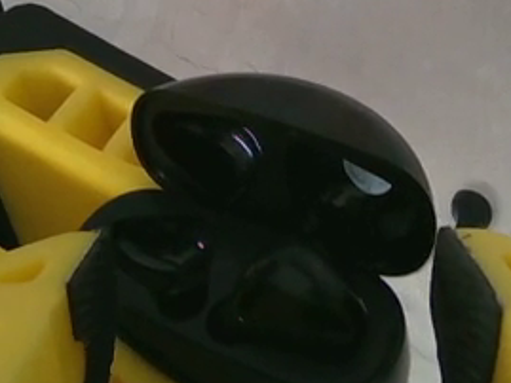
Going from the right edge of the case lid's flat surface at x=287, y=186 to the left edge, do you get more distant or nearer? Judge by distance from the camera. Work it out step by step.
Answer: Normal (right, down, forward): [-0.44, 0.47, -0.77]
Result: More distant
